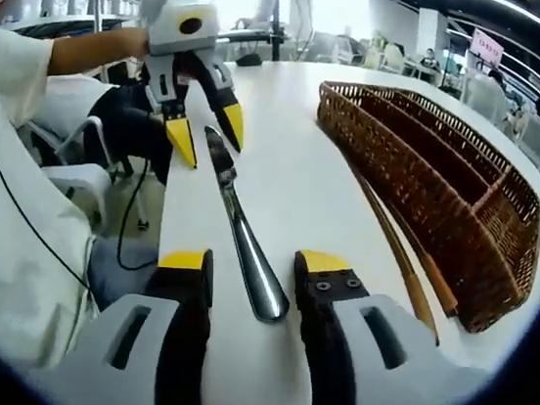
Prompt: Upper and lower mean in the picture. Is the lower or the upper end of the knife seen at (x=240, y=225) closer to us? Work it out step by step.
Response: Ends: lower (x=273, y=322); upper (x=211, y=125)
Axis, upper to lower (right, down, forward): (0.34, 0.71, -0.62)
Result: Lower

